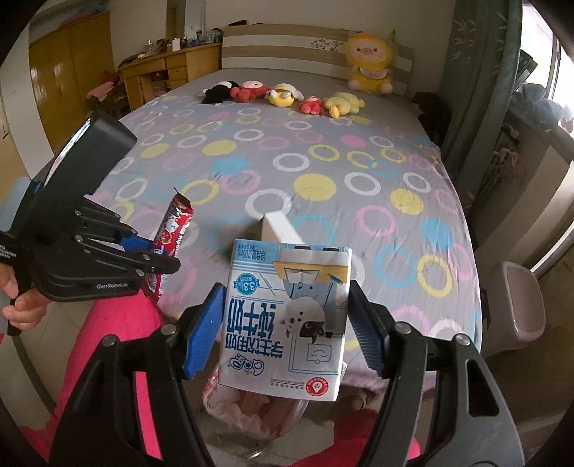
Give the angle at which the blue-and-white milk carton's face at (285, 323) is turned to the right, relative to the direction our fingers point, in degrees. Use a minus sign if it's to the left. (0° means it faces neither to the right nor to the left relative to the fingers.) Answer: -6
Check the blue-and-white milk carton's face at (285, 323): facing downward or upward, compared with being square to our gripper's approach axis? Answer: upward
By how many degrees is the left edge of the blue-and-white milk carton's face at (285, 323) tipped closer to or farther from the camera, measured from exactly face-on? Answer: farther from the camera by 5°
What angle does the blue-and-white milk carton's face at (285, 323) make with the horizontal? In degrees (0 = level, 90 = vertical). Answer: 23°
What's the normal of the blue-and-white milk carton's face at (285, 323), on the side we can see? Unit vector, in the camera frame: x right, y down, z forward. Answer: x=-0.08, y=-0.29, z=-0.95
